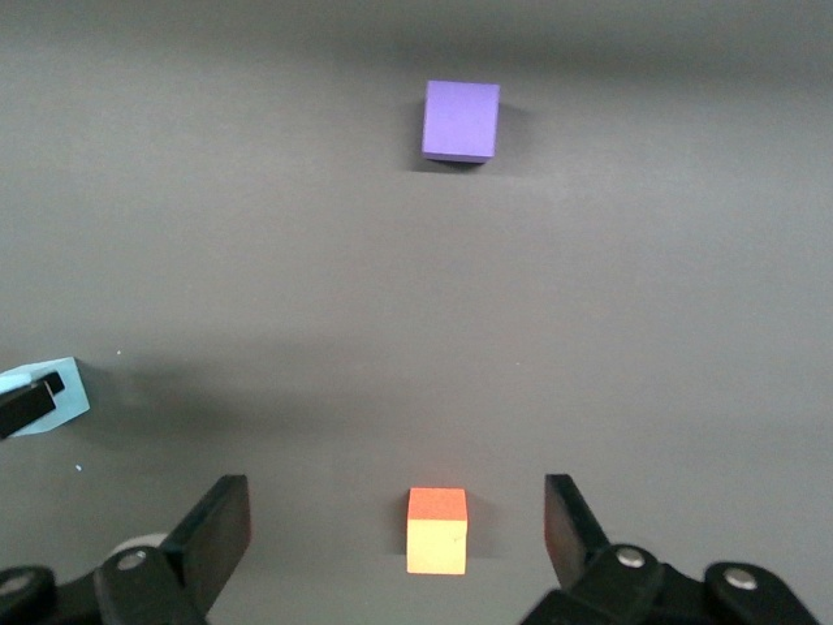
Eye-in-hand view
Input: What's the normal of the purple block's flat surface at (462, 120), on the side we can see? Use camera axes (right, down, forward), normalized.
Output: (-0.08, 0.21, -0.97)
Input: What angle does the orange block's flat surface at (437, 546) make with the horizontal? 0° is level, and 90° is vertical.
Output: 0°.
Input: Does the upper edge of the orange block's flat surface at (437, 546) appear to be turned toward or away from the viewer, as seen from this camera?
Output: Toward.
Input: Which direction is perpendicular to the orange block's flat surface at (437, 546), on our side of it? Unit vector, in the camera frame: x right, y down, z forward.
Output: (-0.03, 0.19, -0.98)
